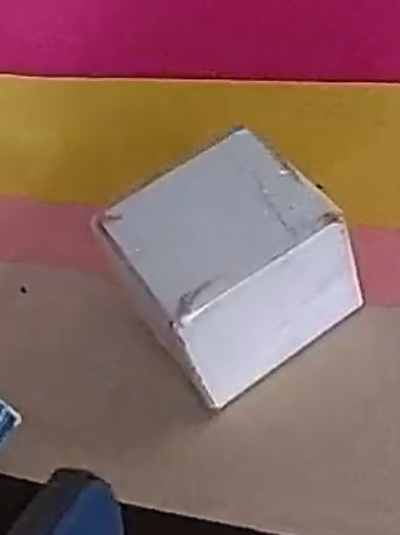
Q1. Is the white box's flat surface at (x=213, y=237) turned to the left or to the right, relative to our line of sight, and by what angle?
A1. To the left by 17°.

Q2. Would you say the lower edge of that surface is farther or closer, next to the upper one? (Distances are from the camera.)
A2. Closer.

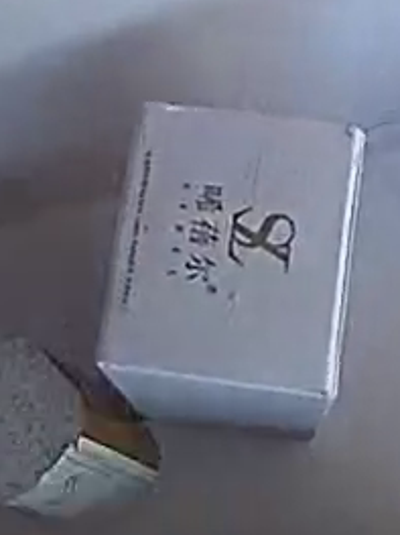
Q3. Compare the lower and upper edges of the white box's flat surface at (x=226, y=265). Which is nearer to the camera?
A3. The lower edge.

